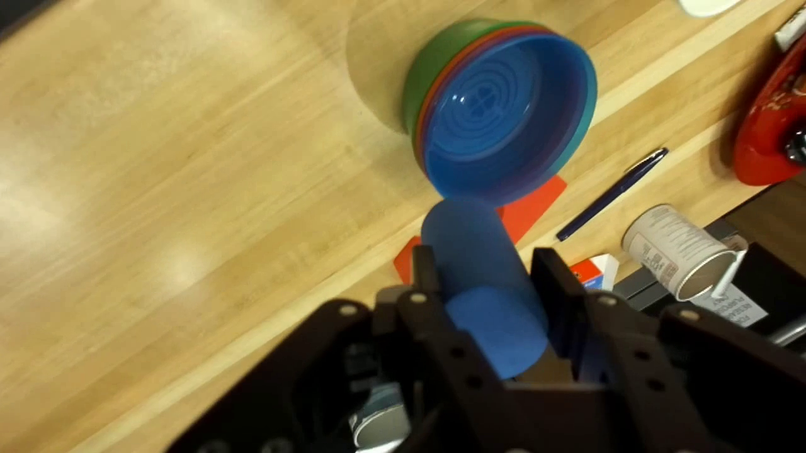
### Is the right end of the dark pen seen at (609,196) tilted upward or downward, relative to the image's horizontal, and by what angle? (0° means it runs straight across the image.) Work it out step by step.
Ends: right (667,147); left (557,239)
Result: 40 degrees upward

